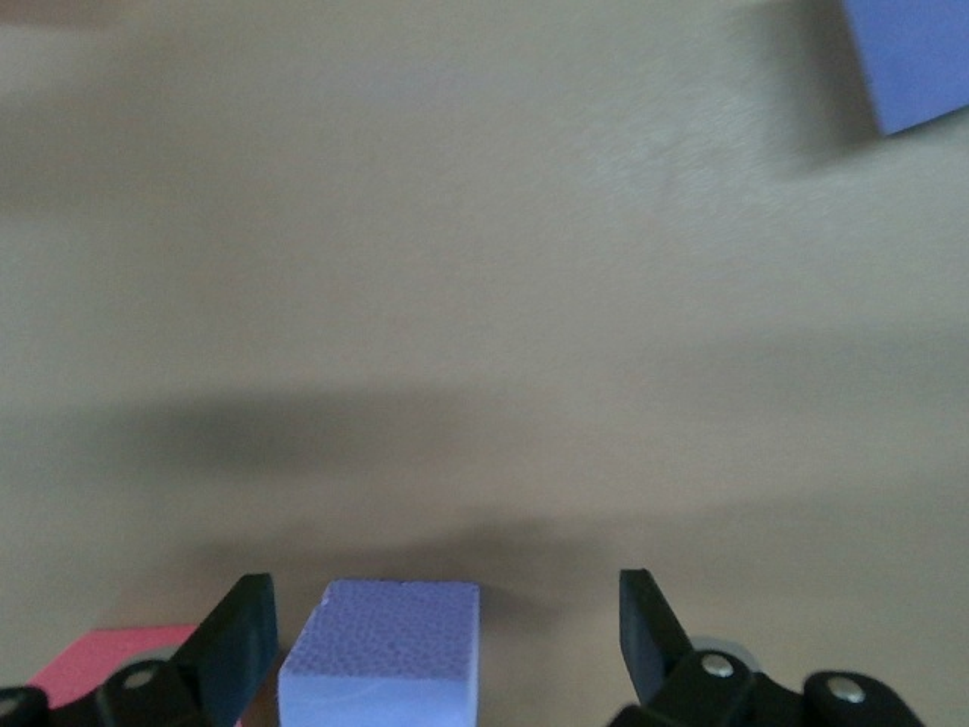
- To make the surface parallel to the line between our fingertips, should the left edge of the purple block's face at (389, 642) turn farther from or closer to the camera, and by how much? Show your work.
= Normal (right, down, forward): [0.01, -0.98, -0.18]
Line between the fingertips: [1.00, -0.01, 0.00]
Result: Turn it farther from the camera by 1°.
